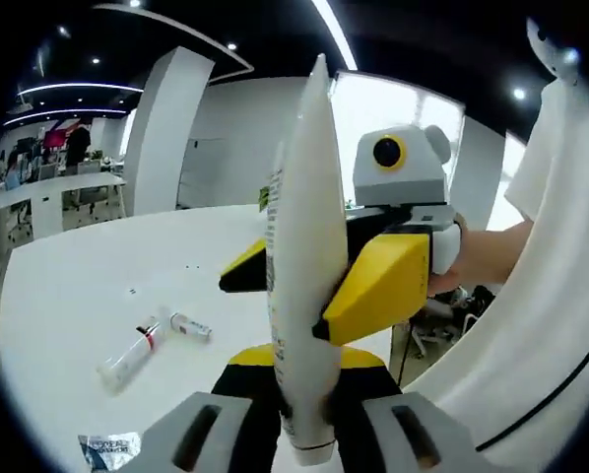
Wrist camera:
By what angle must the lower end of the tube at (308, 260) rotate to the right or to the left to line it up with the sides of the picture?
turn it 2 degrees right
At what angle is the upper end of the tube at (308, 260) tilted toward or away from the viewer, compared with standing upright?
12 degrees away
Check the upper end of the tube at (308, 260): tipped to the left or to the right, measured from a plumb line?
left
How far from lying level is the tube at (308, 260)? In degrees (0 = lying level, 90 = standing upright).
70 degrees
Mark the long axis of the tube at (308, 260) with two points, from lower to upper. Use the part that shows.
(298, 464) and (313, 55)
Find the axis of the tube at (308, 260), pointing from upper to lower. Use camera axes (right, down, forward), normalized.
[-0.03, 1.00, 0.03]
